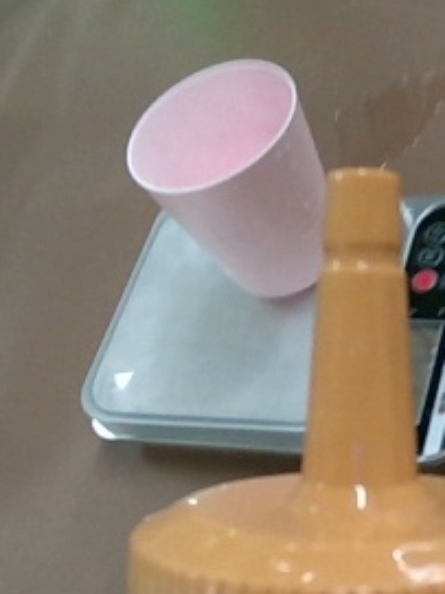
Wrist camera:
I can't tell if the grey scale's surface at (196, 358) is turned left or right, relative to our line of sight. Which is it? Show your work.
Normal (right, down, forward): [-0.47, -0.56, -0.68]
Result: left
